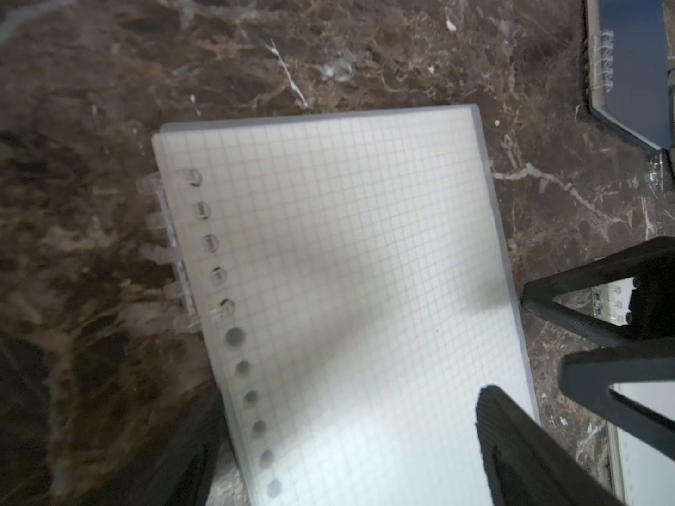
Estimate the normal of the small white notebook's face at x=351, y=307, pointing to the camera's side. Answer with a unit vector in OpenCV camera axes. x=0.47, y=-0.01, z=-0.88
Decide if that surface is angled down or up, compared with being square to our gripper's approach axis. Up
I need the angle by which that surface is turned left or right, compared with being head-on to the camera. 31 degrees right
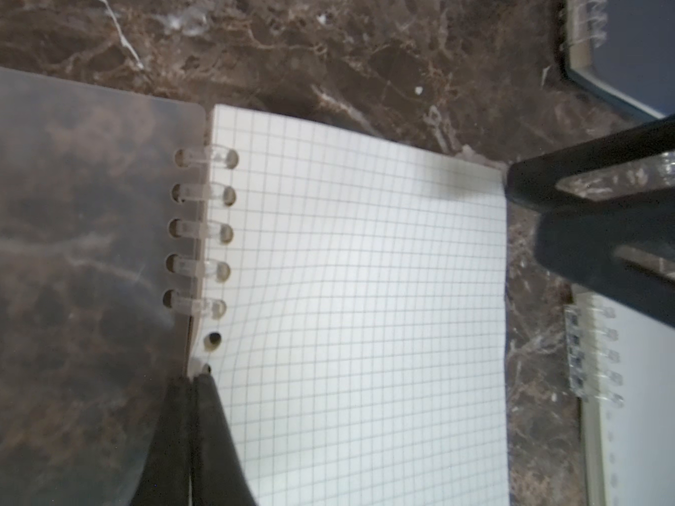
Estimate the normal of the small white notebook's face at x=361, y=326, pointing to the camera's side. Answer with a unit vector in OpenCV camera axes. x=0.70, y=0.05, z=-0.71
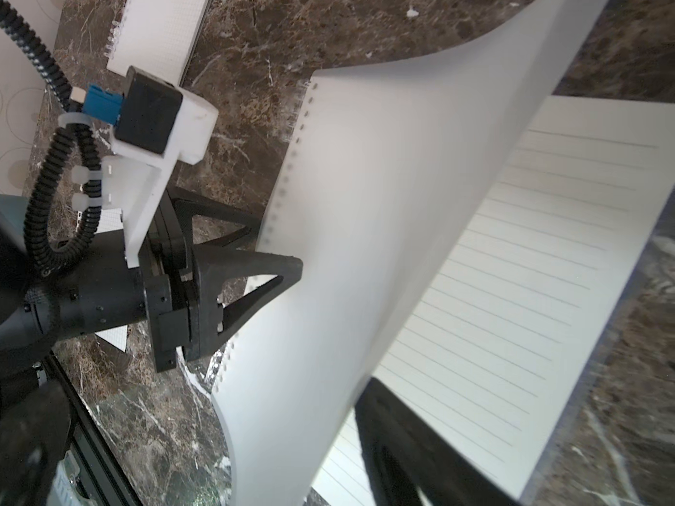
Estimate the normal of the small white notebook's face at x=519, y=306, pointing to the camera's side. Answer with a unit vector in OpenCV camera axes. x=-0.33, y=0.00, z=-0.95
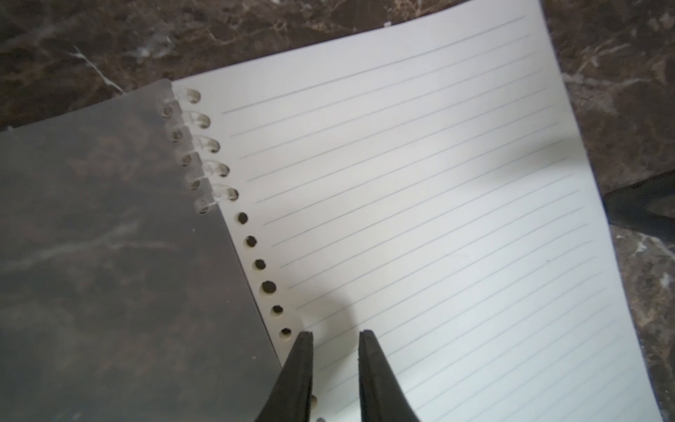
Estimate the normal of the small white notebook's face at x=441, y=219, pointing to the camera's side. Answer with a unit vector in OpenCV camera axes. x=0.17, y=-0.05, z=-0.98
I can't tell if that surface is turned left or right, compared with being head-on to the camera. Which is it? Right
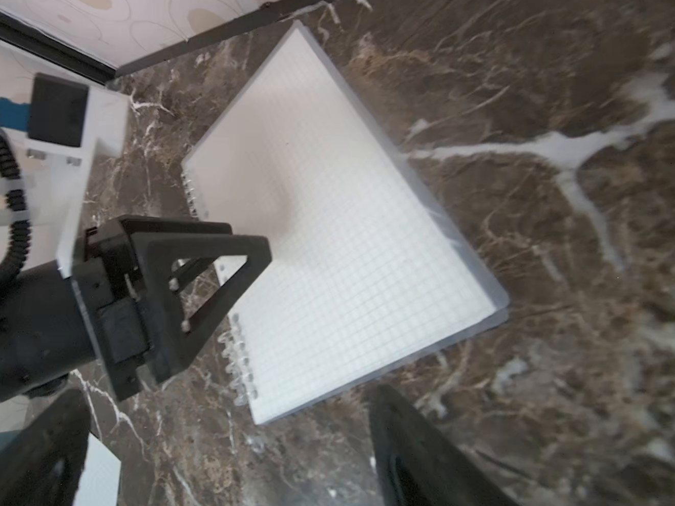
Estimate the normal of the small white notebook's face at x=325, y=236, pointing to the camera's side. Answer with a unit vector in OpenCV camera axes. x=-0.53, y=-0.11, z=-0.84
